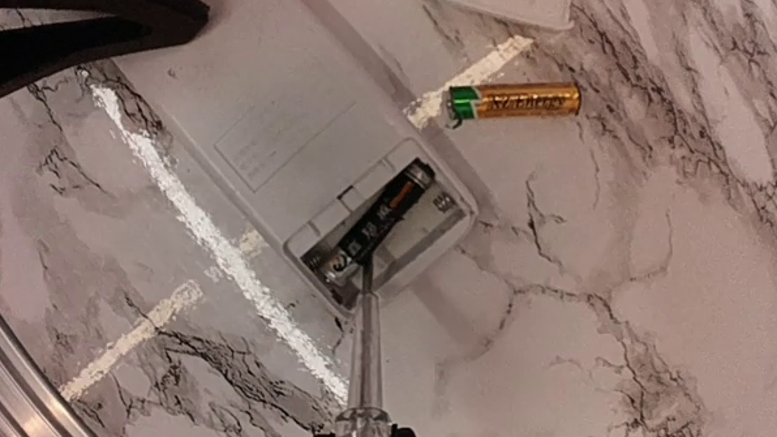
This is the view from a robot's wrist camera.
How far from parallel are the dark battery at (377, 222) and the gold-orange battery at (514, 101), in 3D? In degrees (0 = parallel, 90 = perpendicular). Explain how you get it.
Ends: upper (426, 164); lower (326, 281)
Axis, lower to upper (right, down, forward): (0.65, -0.76, -0.06)
Other ends: right (580, 100); left (447, 103)
Other axis, left to right: (1.00, -0.07, 0.04)
Result: 46°
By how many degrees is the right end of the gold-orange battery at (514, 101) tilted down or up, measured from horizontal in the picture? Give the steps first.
Ends: right (580, 100); left (447, 103)
Result: 1° up
